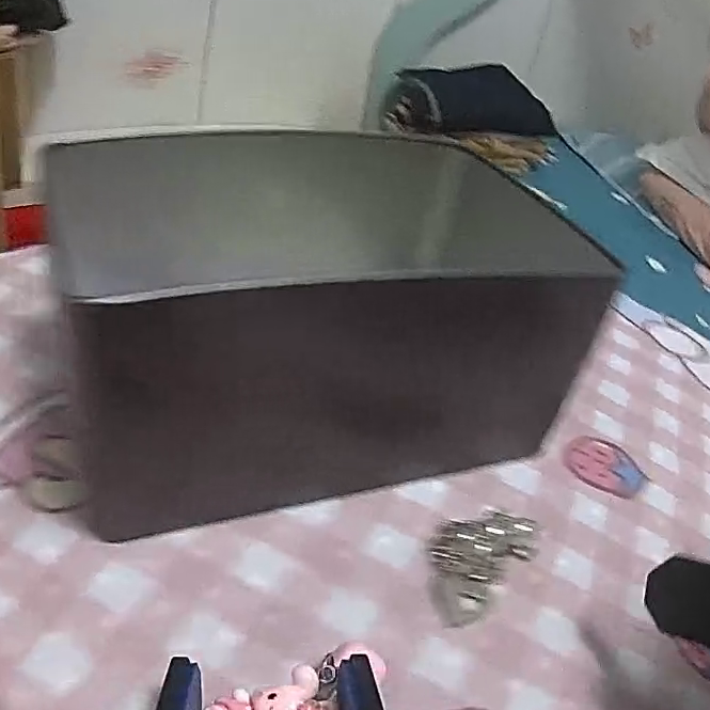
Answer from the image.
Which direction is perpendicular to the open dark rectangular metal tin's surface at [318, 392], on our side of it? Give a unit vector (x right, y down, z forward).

[0.41, 0.59, -0.69]

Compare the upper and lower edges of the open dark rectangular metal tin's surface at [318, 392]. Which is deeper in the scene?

Lower.

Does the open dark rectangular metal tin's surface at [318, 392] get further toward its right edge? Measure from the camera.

Yes.

